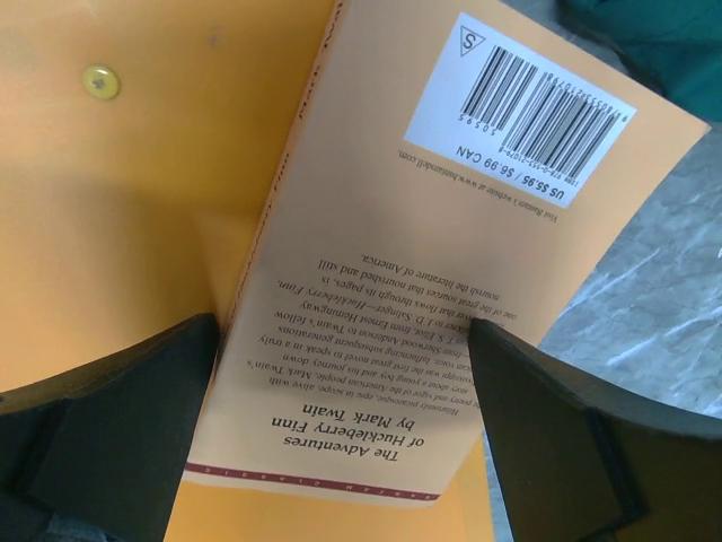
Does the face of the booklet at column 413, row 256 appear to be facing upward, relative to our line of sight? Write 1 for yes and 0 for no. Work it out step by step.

Normal (right, down, forward): [0.18, 0.47, -0.86]
Result: 0

